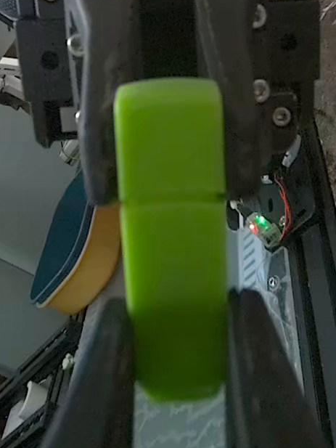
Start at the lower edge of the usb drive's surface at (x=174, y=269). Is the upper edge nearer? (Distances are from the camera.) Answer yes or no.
yes
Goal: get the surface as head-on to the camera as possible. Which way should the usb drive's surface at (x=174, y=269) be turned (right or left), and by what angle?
turn it left by 1°
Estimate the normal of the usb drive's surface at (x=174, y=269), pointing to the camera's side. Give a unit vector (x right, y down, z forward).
(0.00, 0.44, -0.90)
